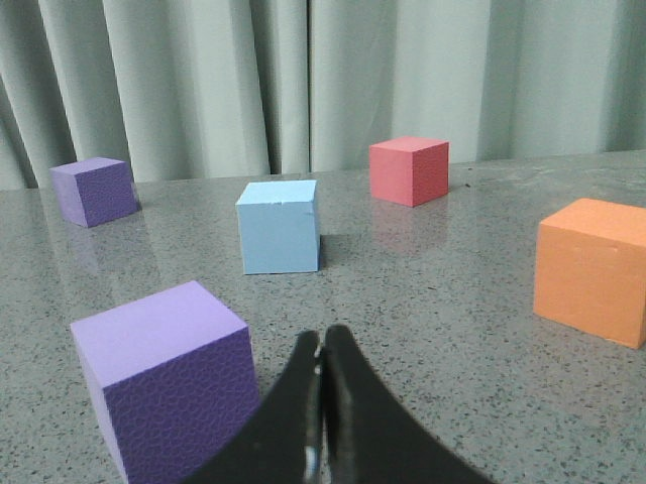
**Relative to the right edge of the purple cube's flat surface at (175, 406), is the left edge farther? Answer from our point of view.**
no

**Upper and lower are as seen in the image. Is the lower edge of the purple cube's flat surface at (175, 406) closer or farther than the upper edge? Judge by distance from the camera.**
farther

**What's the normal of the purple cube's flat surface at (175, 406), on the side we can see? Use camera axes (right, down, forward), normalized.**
[0.59, 0.25, -0.77]

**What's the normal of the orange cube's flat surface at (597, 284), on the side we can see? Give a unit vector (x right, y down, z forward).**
[-0.74, 0.32, -0.59]

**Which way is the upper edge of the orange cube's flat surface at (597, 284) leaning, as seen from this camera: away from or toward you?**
toward me

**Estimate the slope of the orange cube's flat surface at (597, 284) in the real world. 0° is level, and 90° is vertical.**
89 degrees

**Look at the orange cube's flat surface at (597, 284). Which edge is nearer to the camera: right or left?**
the right edge

